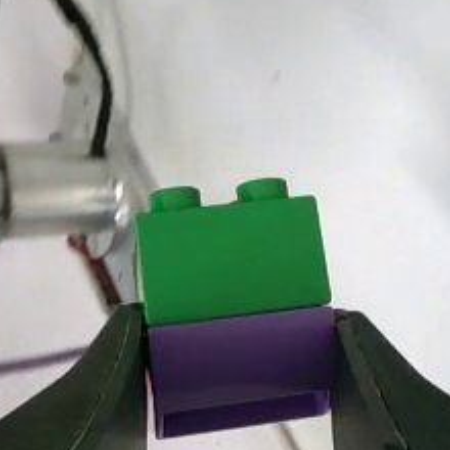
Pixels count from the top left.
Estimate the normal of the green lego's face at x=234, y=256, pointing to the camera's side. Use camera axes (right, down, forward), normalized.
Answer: [0.07, -0.19, -0.98]
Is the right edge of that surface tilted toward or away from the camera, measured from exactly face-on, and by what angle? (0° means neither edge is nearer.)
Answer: 5° away
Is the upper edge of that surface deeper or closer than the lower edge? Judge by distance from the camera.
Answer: Deeper
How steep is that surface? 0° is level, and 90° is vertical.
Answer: 65°
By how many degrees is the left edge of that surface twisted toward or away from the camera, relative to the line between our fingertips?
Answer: 6° toward
